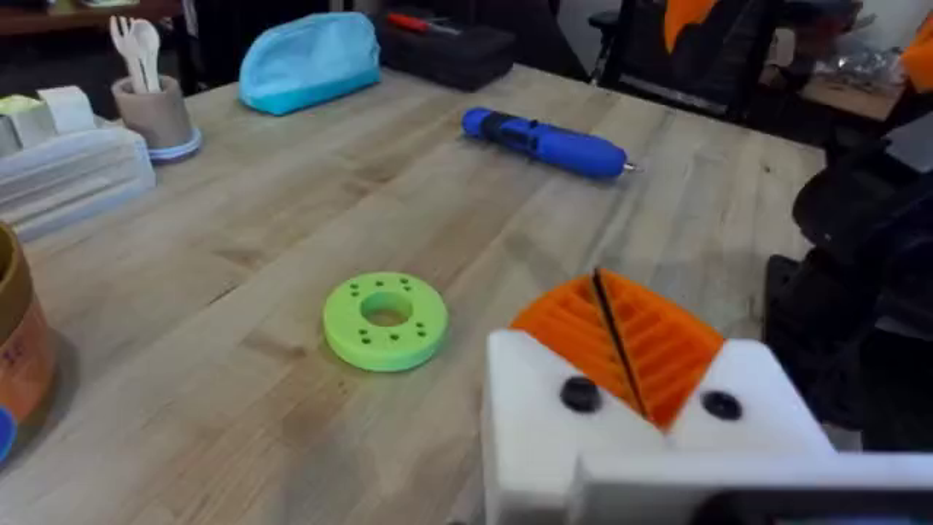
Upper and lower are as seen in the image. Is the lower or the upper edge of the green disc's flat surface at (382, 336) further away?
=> Upper.
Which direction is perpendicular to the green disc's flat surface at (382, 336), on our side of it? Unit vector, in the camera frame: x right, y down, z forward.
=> x=0.12, y=-0.79, z=-0.61
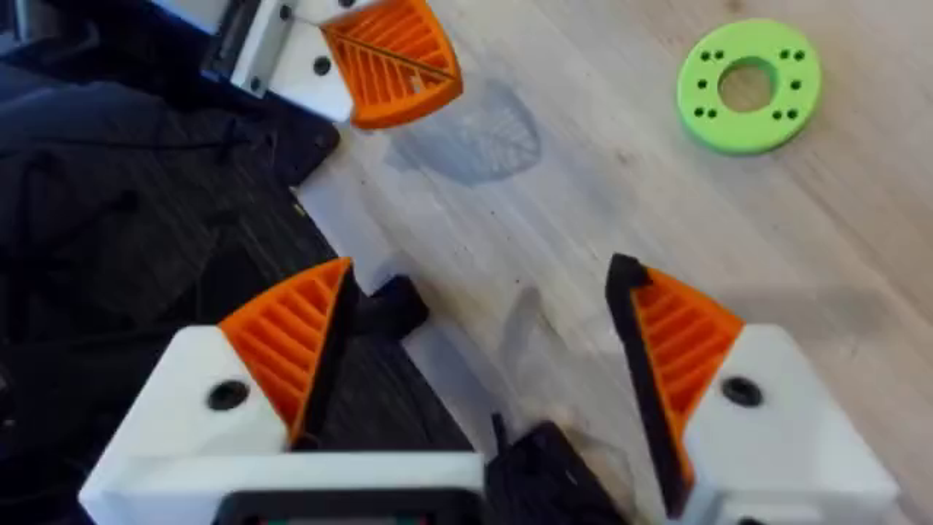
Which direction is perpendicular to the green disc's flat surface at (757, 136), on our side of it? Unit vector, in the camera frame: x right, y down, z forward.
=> x=-0.33, y=0.00, z=-0.94
